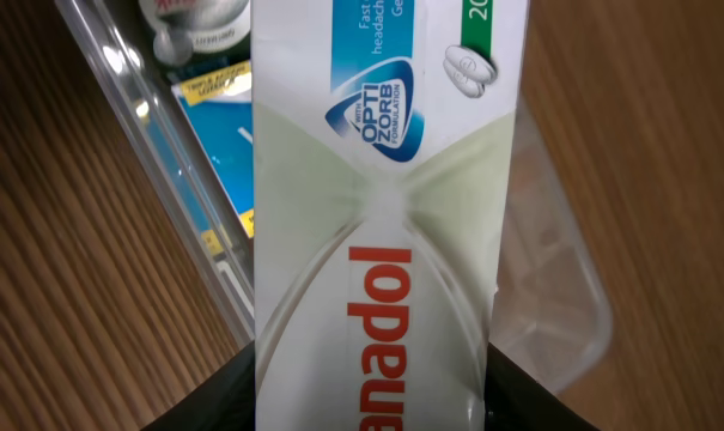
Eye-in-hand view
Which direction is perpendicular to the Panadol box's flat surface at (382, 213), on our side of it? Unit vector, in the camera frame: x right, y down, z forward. [-0.05, 0.10, -0.99]
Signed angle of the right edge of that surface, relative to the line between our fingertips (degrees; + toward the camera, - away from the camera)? 0
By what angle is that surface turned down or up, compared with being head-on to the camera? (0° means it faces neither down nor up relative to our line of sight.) Down by 5°
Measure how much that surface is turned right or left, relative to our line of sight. 0°
